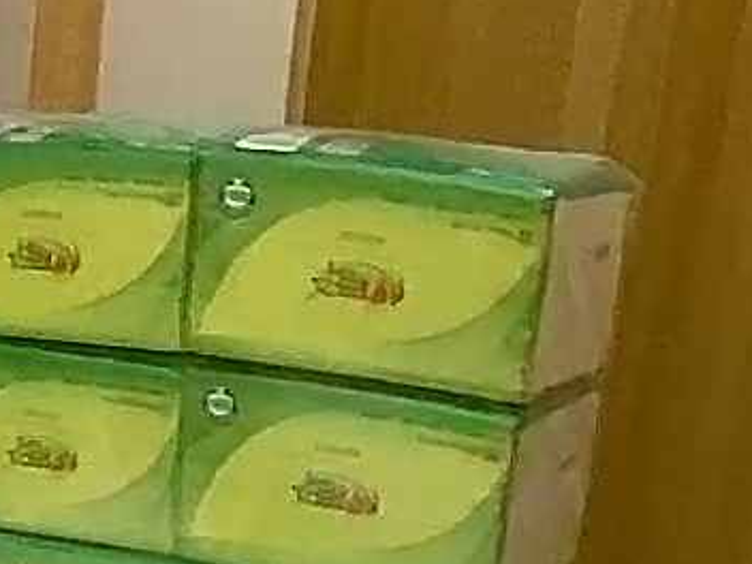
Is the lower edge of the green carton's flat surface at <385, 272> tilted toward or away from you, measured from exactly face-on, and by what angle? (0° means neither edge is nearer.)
away by 4 degrees
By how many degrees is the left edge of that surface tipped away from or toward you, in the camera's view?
away by 23 degrees
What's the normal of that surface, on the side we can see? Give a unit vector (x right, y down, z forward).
x=-0.40, y=0.07, z=-0.91
